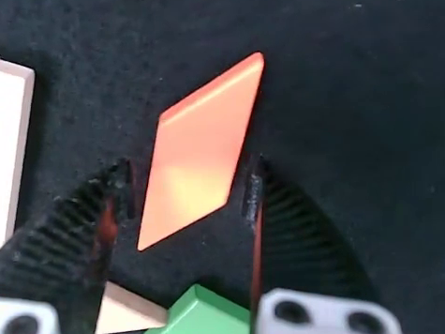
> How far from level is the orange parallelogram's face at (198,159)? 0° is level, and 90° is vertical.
2 deg
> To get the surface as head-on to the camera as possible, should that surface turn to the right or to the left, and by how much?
turn it 2 deg left
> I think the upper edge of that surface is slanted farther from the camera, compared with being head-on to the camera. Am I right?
no
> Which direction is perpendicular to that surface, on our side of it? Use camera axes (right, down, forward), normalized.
x=0.08, y=0.54, z=-0.84
